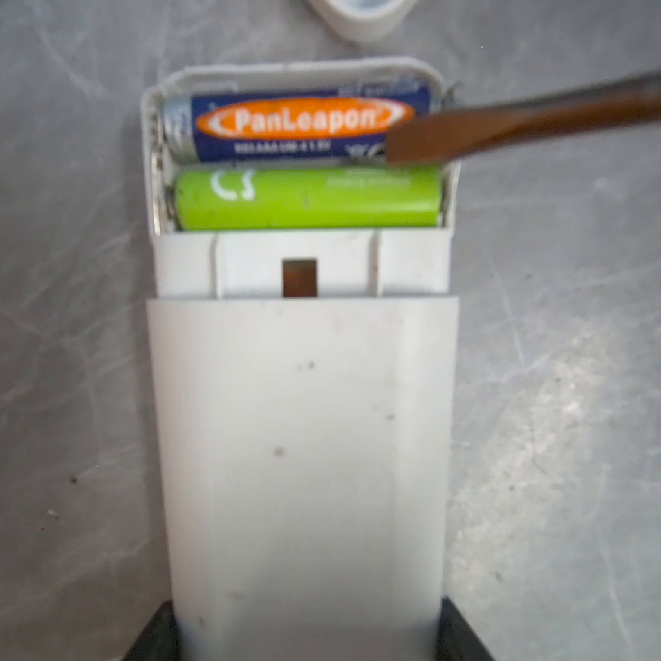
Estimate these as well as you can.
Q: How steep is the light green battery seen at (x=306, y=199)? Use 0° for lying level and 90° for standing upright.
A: 1 degree.
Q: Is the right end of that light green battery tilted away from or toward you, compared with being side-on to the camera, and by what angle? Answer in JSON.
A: {"direction": "toward", "degrees": 3}
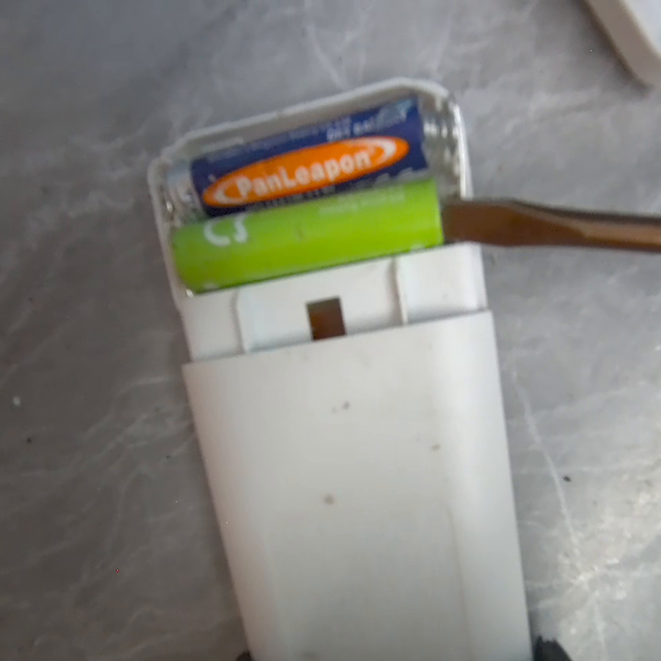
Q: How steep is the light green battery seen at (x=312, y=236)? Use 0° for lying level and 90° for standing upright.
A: 1 degree.
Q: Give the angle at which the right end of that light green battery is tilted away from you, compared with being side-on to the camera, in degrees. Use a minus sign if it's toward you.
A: -14
